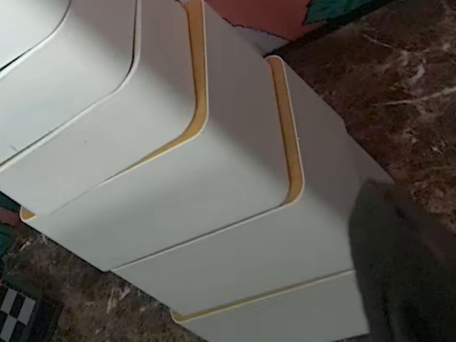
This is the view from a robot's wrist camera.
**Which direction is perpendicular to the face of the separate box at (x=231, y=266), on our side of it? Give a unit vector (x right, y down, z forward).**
[0.02, 0.84, -0.54]

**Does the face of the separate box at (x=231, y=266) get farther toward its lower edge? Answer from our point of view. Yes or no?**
Yes

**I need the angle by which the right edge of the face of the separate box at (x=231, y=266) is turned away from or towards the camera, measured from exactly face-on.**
0°

